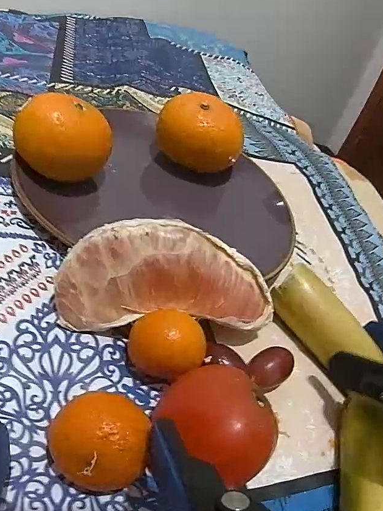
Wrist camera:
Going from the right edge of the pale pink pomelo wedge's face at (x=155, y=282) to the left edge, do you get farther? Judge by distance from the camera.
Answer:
No
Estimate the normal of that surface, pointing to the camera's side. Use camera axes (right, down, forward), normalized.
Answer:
x=0.33, y=0.06, z=-0.94
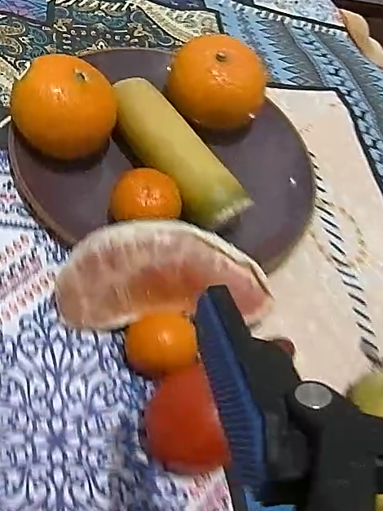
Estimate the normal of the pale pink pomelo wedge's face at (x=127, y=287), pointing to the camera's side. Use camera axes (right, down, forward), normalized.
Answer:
x=0.24, y=0.26, z=-0.94
